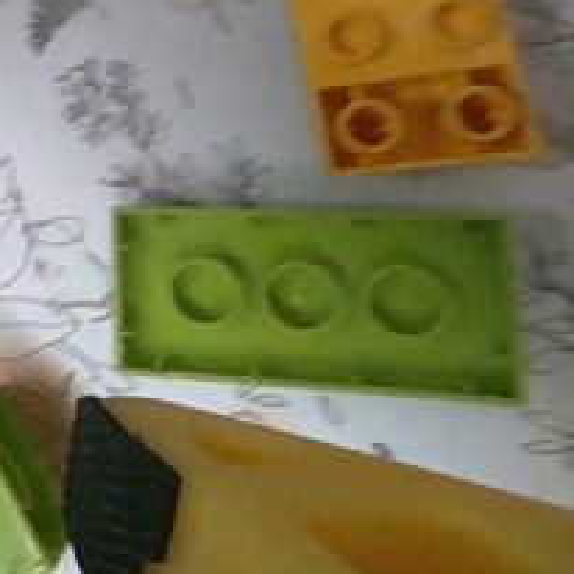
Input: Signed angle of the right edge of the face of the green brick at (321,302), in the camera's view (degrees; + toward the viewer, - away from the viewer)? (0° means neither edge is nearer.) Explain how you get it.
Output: Normal (right, down, forward): [0.03, -0.04, -1.00]
Result: -3
